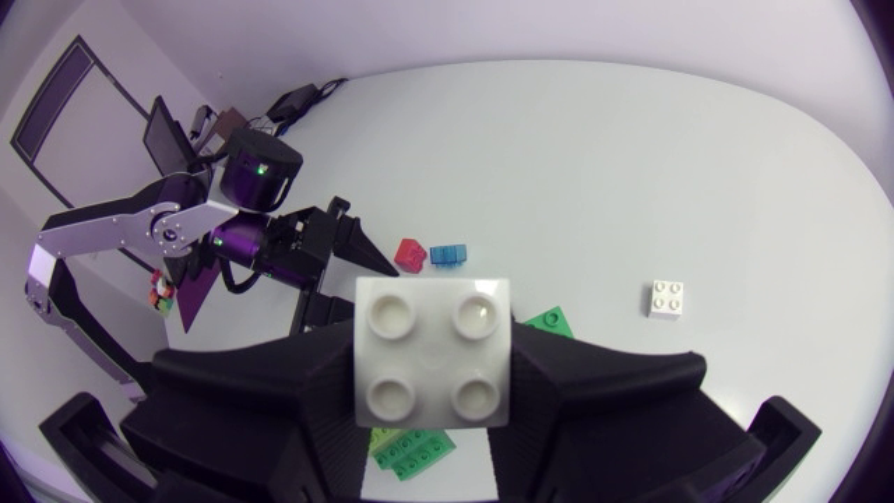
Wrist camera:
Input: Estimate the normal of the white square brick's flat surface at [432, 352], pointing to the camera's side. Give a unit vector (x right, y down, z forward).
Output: (0.06, -0.14, -0.99)
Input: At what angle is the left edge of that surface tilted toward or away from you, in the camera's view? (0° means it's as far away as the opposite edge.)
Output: toward me by 1 degree
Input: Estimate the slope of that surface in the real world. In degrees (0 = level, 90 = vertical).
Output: 36 degrees
